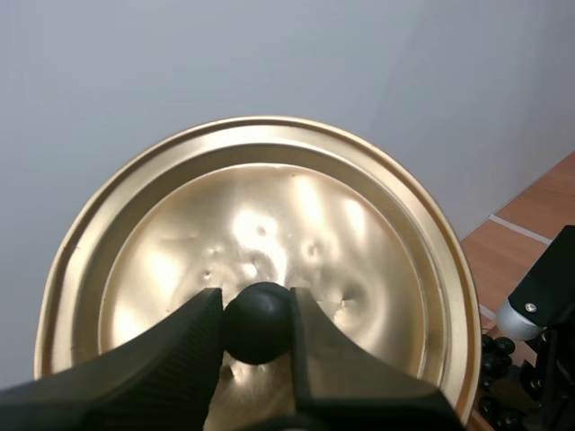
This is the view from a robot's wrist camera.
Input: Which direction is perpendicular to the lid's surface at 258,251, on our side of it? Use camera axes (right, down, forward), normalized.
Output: x=-0.03, y=-0.20, z=-0.98
